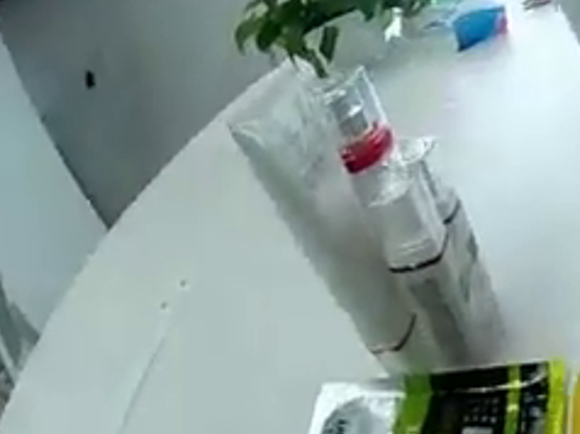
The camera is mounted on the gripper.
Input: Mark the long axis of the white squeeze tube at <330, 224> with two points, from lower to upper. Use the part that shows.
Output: <410, 365> and <261, 82>
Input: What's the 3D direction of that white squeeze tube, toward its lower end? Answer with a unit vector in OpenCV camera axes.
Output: (0.50, 0.81, 0.30)
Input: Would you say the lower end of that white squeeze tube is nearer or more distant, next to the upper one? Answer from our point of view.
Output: More distant.
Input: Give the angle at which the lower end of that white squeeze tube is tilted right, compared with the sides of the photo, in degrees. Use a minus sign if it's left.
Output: 28
